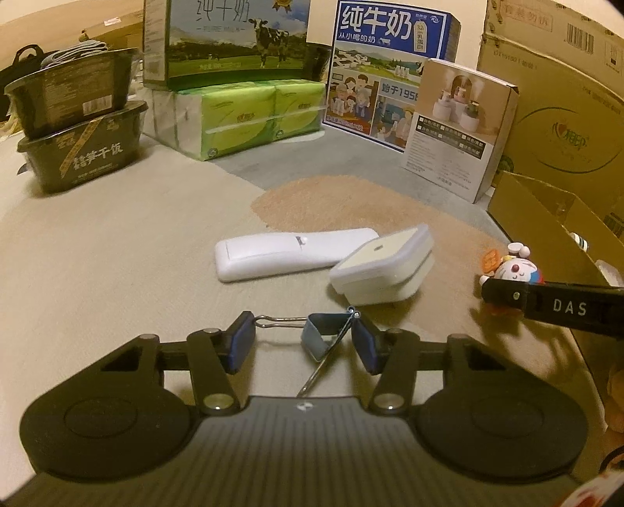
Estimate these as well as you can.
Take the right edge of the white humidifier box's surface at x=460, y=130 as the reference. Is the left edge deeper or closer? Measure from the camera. deeper
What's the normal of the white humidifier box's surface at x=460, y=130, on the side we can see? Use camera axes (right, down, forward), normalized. x=-0.70, y=0.39, z=-0.60
